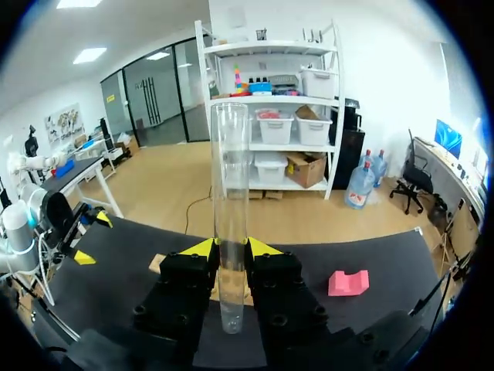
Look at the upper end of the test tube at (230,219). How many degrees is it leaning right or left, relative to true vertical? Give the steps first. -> Ends: upper (229,103); lower (233,333)
Axis, lower to upper (right, down, forward): [-0.01, -1.00, -0.02]
Up: [-0.05, -0.83, -0.55]
Result: 10° right.
